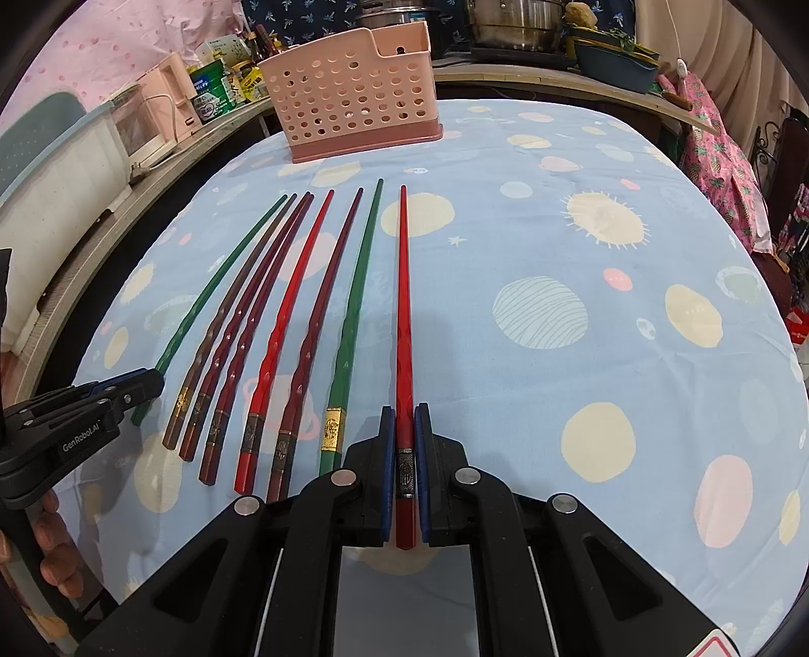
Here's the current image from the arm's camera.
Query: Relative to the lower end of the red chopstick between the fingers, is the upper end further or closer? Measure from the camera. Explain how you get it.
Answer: Ends: upper <403, 185>; lower <406, 549>
Axis, lower to upper (right, down, forward): x=-0.01, y=-0.79, z=0.62
Result: Further.
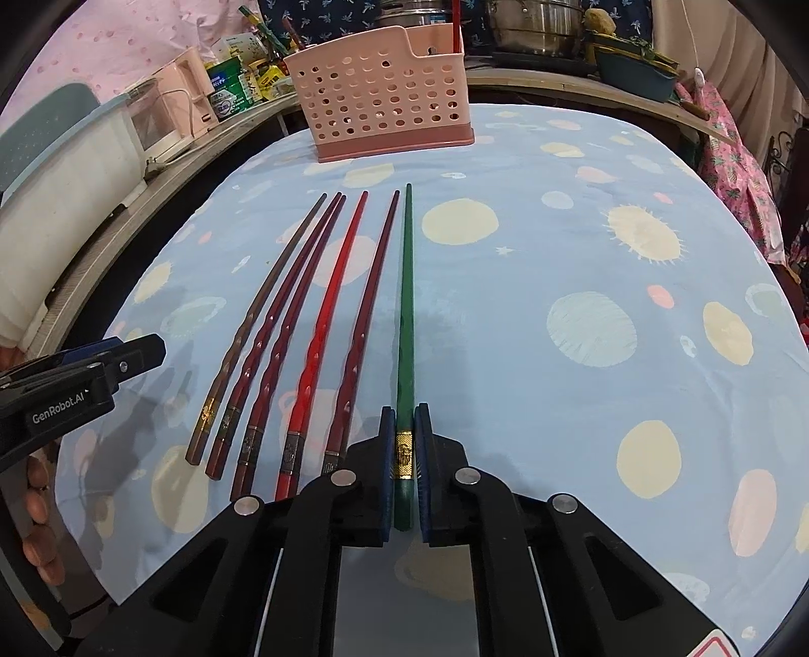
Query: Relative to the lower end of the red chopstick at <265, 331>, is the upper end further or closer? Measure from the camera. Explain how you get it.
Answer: Ends: upper <339, 193>; lower <211, 478>
Axis, lower to upper (right, down, forward): x=0.17, y=-0.81, z=0.56
Result: Further.
